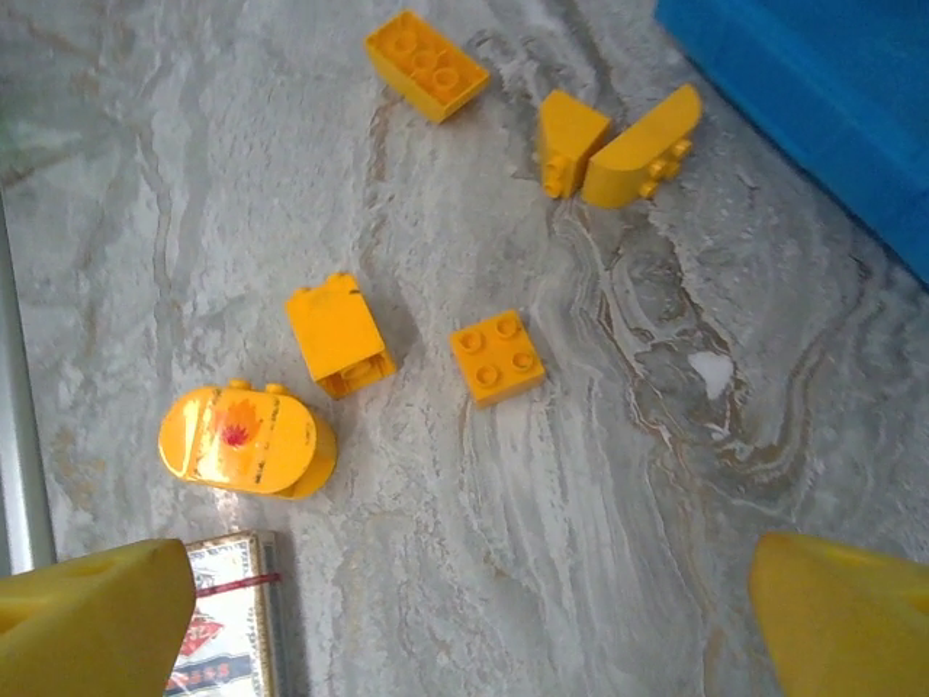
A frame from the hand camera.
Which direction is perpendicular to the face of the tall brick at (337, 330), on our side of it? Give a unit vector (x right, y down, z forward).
(-0.08, -0.31, -0.95)
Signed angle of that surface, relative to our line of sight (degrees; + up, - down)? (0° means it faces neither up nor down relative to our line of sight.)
21
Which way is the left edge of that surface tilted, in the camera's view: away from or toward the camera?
Away.
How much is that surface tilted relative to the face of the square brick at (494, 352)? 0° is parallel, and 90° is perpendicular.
2 degrees.
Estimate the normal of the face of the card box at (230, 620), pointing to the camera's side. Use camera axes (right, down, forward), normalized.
(-0.02, -0.32, -0.95)
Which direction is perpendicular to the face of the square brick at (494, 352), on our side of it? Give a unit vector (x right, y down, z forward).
(-0.07, -0.34, -0.94)
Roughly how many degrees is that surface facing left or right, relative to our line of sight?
Left by 2 degrees.
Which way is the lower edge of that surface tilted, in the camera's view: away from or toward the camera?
Toward.
